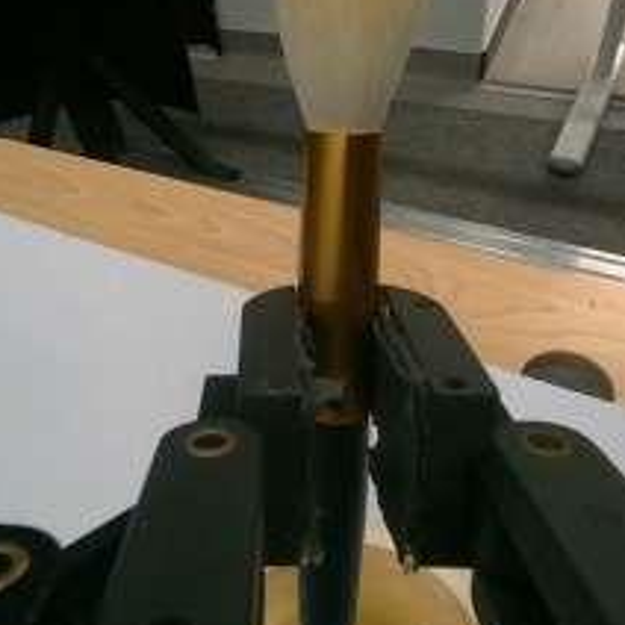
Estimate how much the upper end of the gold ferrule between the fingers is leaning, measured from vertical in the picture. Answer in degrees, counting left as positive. 2
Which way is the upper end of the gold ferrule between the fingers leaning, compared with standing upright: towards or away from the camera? Away from the camera.
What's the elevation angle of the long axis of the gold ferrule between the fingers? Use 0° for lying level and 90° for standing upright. 51 deg.
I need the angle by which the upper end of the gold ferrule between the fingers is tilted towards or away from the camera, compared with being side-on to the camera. Towards the camera by 10 deg.
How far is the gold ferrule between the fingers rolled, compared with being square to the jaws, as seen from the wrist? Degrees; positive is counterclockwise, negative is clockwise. 3
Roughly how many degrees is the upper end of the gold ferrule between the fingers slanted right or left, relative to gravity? Right by 5 deg.
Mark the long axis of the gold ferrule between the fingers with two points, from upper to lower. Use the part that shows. 338,132 and 347,423
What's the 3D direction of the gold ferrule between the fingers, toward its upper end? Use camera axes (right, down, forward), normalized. [-0.04, -0.98, -0.21]
